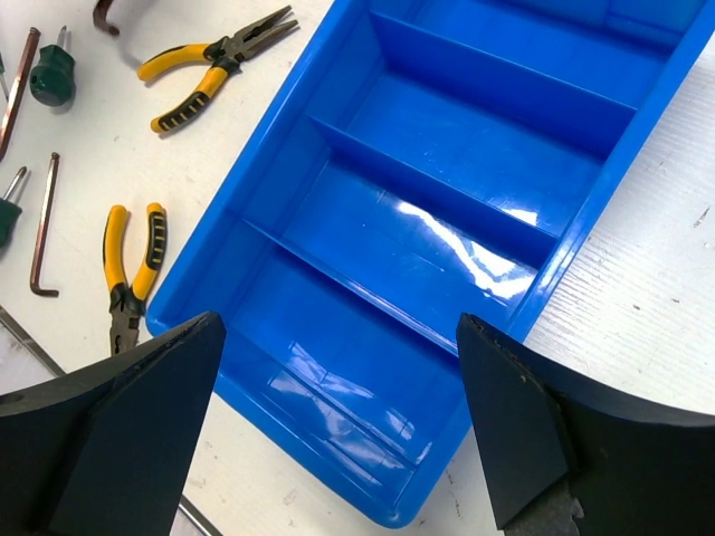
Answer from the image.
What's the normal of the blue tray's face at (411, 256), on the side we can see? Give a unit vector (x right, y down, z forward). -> x=-0.28, y=-0.17, z=-0.95
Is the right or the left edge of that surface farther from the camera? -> Left
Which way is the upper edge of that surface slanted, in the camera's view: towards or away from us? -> Away
